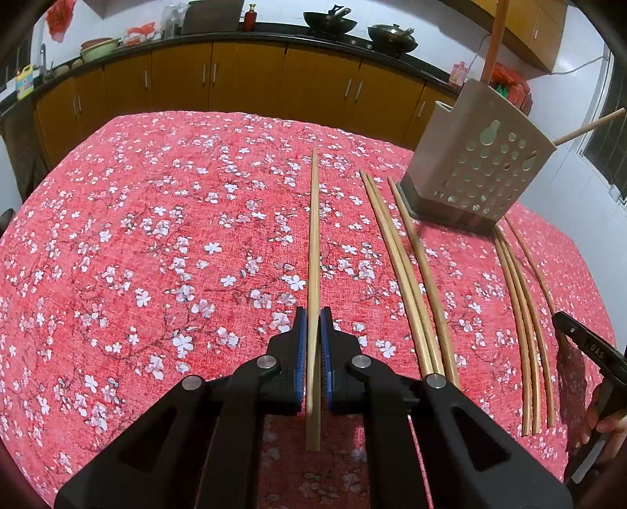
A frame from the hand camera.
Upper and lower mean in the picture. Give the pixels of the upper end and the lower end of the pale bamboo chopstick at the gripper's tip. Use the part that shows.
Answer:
x=314, y=146 and x=312, y=451
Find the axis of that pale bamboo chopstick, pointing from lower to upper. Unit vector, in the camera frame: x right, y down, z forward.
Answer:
x=0.01, y=-0.75, z=0.66
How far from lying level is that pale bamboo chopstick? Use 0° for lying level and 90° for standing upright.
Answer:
2°.
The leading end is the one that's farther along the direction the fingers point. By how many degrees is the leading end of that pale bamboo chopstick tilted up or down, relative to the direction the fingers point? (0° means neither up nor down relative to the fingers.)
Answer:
34° up.
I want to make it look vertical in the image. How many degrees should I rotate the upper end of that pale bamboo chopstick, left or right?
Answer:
0°.
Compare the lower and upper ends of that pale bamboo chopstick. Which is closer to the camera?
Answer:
Lower.
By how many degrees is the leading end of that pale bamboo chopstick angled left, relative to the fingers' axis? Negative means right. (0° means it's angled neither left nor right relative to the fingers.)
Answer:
-1
